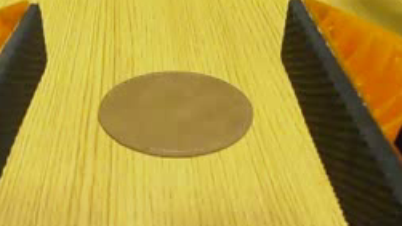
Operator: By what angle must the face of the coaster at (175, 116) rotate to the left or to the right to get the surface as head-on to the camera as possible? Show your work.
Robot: Normal (right, down, forward): (0.07, -0.69, -0.72)
Result: turn it 4 deg left
